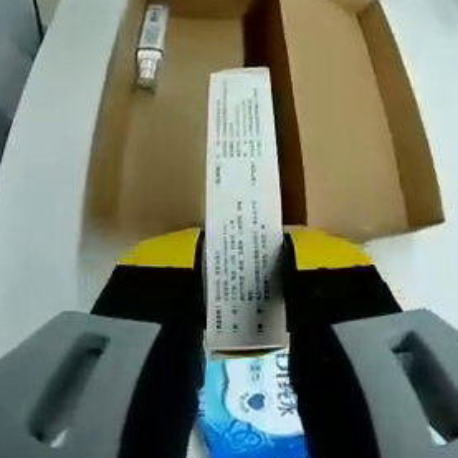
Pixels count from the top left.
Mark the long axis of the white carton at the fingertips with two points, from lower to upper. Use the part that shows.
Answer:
(245, 352) and (243, 68)
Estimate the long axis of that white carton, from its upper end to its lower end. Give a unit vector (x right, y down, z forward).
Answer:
(0.00, 1.00, -0.08)
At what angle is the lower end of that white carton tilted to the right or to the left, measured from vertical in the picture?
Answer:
right by 1 degree
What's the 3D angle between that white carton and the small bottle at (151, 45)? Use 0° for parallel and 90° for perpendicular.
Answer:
2 degrees
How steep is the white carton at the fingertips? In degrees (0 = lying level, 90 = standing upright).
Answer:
7 degrees
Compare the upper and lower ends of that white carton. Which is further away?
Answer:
upper
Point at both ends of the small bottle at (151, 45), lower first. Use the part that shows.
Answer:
(143, 89) and (159, 2)
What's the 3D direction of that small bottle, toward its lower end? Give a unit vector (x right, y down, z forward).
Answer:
(-0.01, 0.99, -0.10)
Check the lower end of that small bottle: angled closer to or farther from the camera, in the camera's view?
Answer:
closer
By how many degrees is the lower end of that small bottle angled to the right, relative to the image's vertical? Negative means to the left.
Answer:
-10
